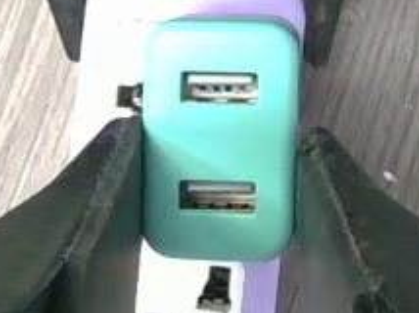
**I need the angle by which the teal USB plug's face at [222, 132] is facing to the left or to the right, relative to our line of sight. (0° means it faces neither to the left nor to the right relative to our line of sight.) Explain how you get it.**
Normal (right, down, forward): [-0.04, 0.12, -0.99]
Result: 2° left.

